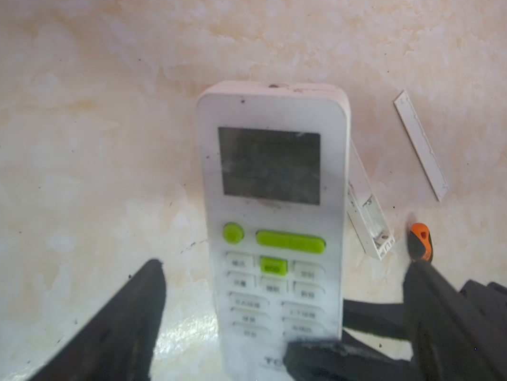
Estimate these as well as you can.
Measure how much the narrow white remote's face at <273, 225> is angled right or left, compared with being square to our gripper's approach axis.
left by 9 degrees

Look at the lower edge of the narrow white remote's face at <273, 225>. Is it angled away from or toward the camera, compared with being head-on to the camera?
away

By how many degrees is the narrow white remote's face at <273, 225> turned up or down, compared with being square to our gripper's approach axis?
up by 4 degrees

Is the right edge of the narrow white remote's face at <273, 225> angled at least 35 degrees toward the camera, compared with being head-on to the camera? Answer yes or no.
no

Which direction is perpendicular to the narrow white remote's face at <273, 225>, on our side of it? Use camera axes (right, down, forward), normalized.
[-0.23, 0.61, -0.76]

